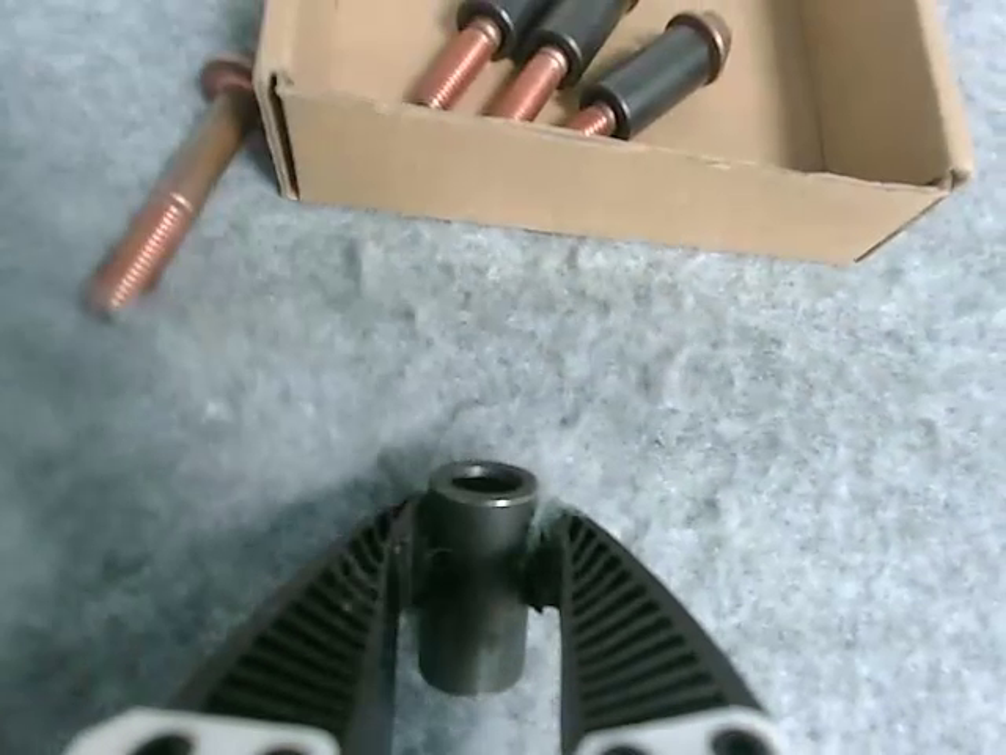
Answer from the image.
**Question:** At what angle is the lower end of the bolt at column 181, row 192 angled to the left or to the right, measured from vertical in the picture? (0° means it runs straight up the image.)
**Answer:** 32° to the left

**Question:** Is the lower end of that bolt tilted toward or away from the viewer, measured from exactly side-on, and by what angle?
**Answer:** 20° toward the viewer

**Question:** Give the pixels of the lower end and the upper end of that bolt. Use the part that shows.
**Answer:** column 105, row 315 and column 257, row 69

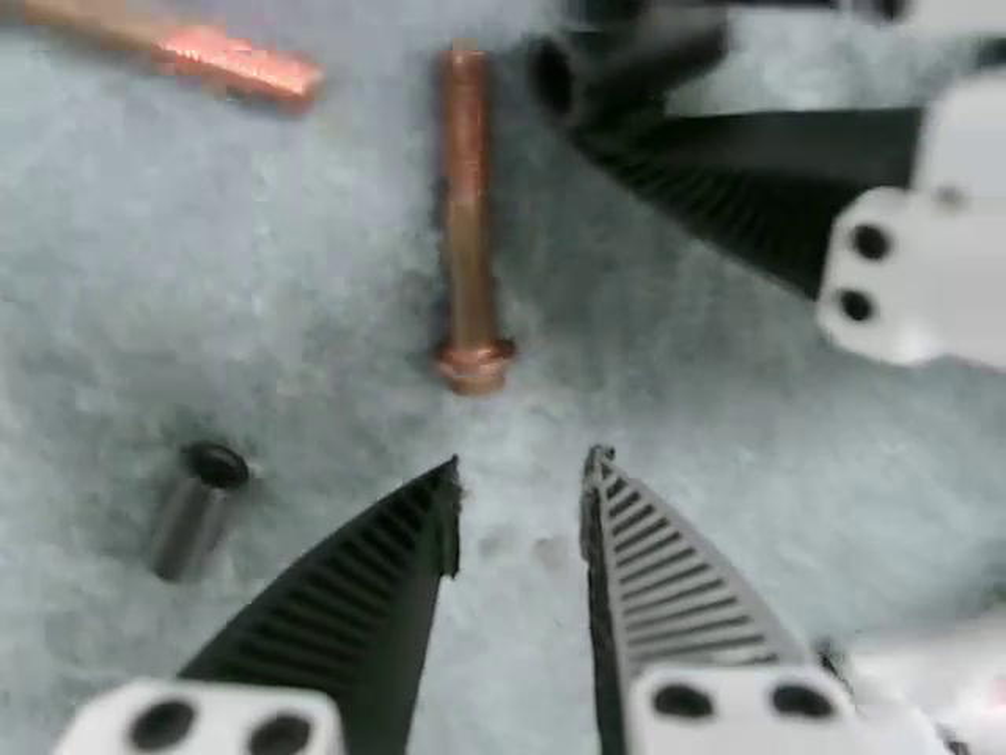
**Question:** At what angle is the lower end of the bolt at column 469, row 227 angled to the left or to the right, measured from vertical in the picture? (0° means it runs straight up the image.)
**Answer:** 2° to the right

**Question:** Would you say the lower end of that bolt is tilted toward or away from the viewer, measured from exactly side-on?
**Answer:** Away from the viewer

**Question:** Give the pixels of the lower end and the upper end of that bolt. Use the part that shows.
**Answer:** column 476, row 394 and column 461, row 40

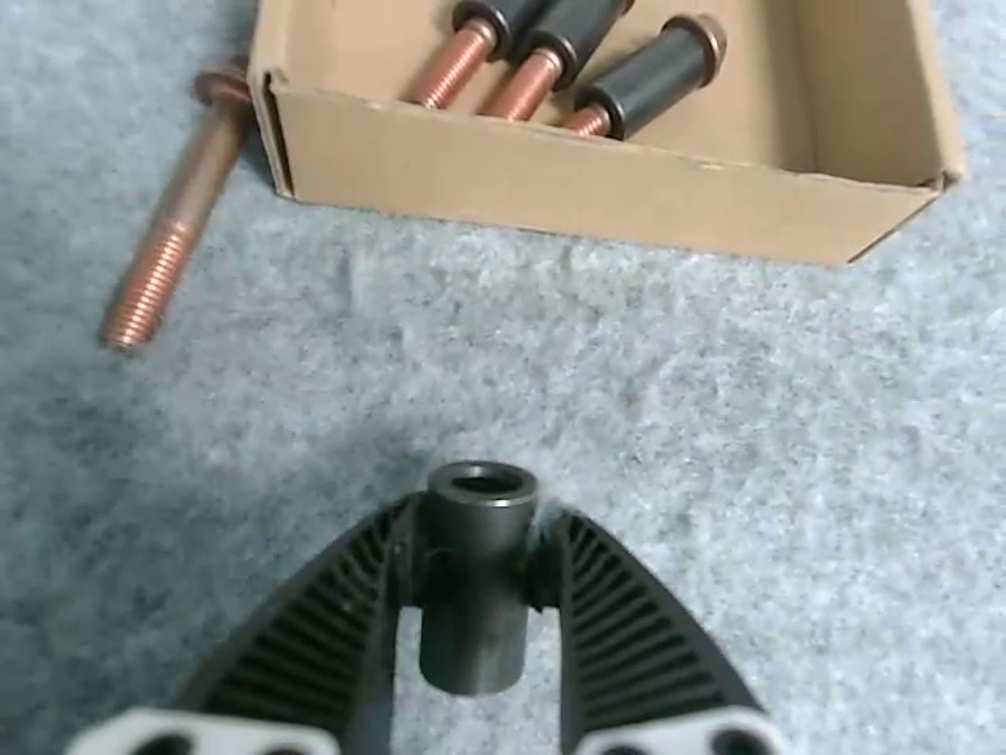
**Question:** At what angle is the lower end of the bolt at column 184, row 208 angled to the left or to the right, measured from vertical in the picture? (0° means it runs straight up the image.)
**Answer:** 24° to the left

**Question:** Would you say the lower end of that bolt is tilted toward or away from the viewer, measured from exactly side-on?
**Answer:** Toward the viewer

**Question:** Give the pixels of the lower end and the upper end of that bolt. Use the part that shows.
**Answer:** column 120, row 351 and column 248, row 63

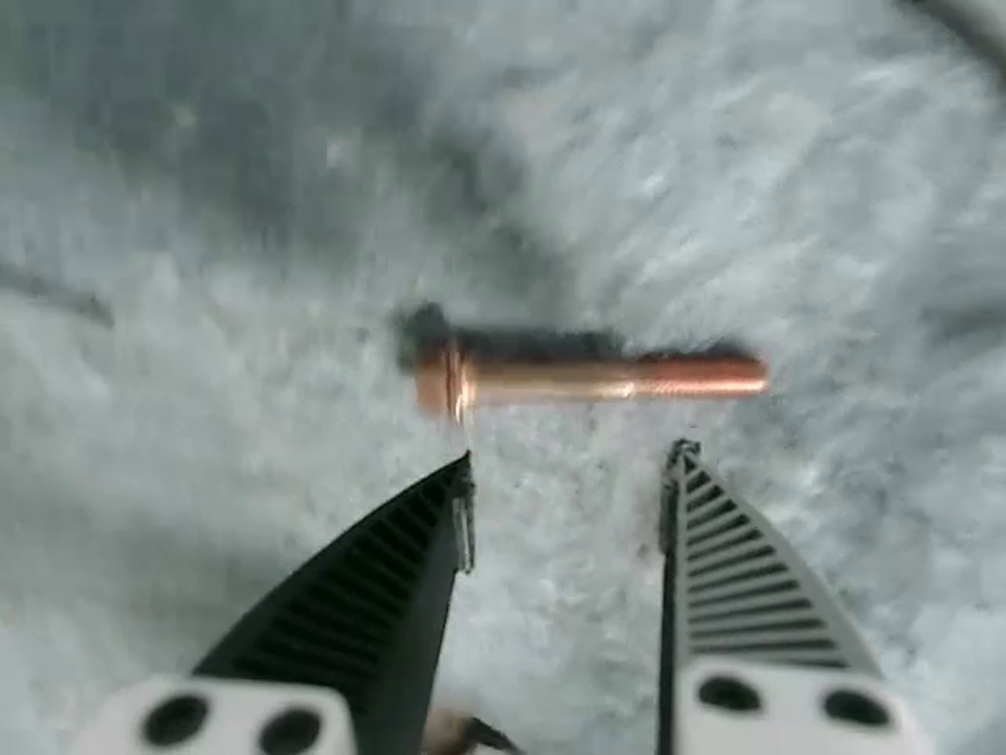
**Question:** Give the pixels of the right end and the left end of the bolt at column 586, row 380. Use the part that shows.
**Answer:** column 766, row 374 and column 417, row 386

